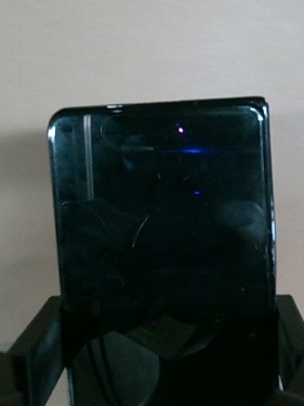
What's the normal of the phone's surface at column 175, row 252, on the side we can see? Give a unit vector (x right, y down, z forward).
(-0.13, 0.18, -0.98)
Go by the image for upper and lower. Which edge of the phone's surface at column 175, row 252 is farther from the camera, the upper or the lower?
Lower
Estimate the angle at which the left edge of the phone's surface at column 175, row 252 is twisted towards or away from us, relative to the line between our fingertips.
1° away
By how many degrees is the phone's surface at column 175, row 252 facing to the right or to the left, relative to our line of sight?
4° left
